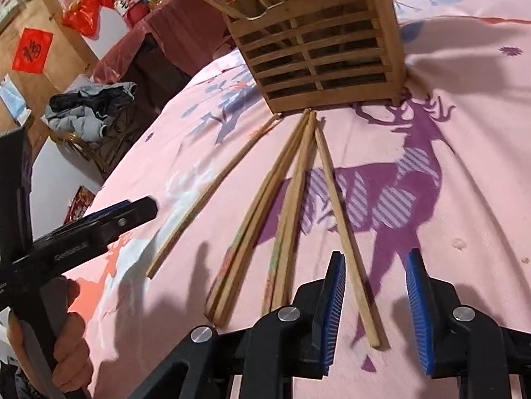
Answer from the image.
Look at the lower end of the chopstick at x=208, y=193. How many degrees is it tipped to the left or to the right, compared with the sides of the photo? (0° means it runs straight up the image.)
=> 39° left
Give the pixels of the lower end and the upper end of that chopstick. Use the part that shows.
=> x=147, y=277 and x=278, y=114
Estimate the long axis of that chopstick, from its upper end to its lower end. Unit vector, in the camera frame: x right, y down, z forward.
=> [-0.61, 0.76, -0.22]
